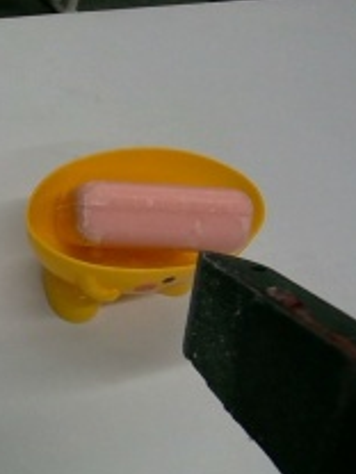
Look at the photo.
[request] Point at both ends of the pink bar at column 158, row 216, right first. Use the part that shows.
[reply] column 252, row 224 and column 74, row 208
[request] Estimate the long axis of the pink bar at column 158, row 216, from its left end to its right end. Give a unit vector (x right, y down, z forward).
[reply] (0.90, 0.10, 0.43)
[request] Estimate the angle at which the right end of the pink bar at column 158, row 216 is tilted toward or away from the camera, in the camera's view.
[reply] 24° away
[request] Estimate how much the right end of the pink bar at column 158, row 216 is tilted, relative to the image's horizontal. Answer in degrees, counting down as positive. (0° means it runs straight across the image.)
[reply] 5
